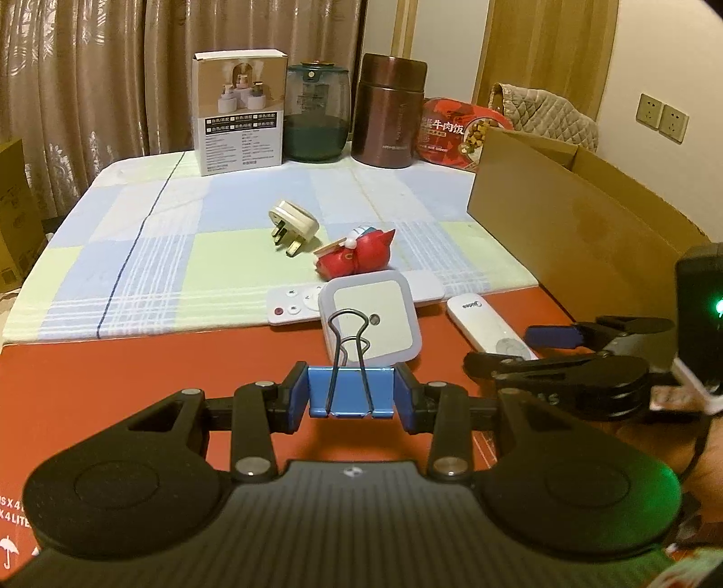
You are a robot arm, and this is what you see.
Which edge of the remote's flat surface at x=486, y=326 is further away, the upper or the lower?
upper
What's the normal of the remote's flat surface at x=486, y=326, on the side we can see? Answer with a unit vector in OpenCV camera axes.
(0.07, -0.77, -0.64)
